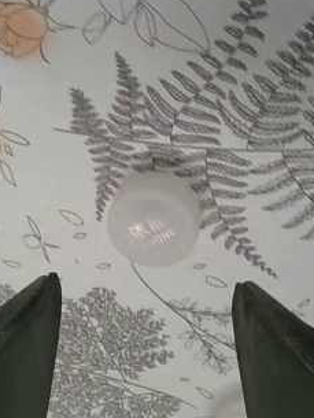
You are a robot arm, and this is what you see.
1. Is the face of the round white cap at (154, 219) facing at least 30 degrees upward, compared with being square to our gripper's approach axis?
no
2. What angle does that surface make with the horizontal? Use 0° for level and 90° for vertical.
0 degrees
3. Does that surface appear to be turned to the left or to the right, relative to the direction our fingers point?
to the left
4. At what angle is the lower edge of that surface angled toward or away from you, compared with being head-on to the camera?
away from me by 29 degrees
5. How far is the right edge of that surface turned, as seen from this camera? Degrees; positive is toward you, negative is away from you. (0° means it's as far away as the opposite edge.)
11
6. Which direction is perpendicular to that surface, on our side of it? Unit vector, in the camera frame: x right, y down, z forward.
(-0.16, 0.46, -0.87)
